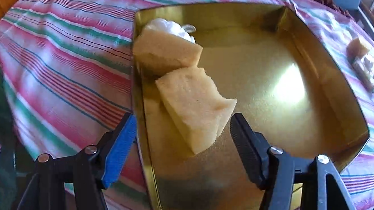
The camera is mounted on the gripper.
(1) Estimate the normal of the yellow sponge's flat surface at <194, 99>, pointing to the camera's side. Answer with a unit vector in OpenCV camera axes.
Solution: (0.08, -0.44, -0.89)
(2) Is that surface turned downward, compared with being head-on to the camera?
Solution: no
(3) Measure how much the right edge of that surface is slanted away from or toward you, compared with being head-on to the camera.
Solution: away by 8°
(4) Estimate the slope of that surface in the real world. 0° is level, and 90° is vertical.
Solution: 2°
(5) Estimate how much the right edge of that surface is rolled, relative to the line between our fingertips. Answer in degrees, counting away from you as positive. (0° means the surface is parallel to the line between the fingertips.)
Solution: 3
